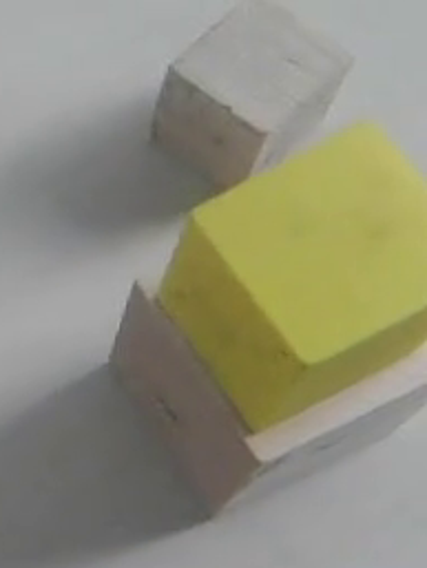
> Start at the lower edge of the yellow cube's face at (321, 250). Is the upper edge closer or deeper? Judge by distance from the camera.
Deeper.
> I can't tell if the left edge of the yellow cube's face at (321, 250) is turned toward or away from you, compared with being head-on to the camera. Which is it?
Toward me.
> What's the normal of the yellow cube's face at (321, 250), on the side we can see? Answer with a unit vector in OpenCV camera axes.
[0.16, -0.42, -0.89]
